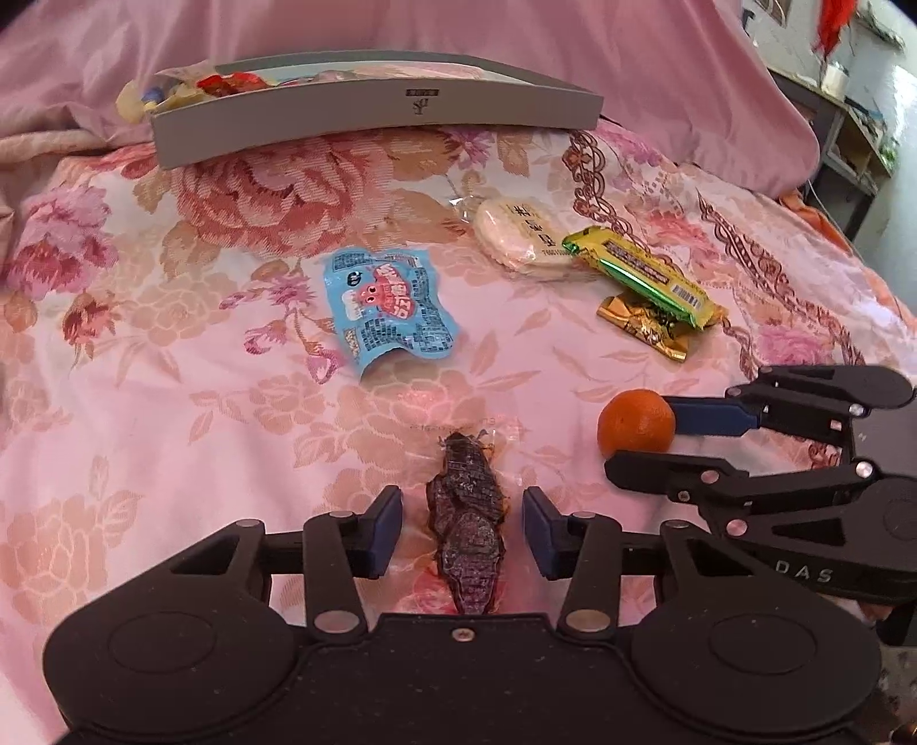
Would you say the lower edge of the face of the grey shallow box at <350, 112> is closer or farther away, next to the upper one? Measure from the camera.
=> farther away
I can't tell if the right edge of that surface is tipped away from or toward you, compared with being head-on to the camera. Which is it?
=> away from me
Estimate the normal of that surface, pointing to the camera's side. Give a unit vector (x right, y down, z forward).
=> [0.50, 0.70, -0.50]
